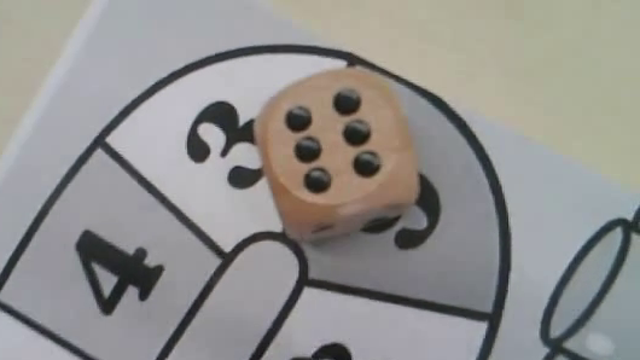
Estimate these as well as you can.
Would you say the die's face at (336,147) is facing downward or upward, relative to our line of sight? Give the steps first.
Normal (right, down, forward): [-0.02, -0.20, -0.98]
Result: Up.
